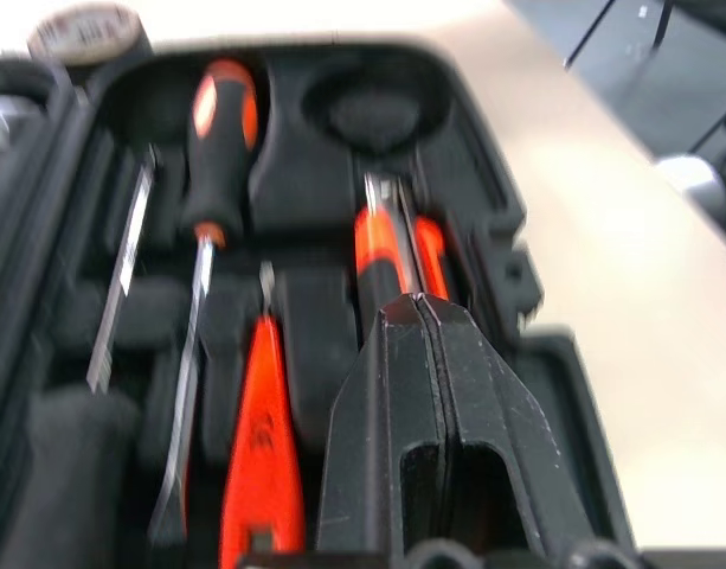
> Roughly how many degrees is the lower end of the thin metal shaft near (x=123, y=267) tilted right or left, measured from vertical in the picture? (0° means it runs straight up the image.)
left by 14°
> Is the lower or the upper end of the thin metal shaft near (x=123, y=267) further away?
upper
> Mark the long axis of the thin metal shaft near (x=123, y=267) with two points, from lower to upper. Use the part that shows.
(x=92, y=391) and (x=154, y=148)
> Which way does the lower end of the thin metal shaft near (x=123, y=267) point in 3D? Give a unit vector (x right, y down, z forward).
(0.09, 0.81, -0.59)
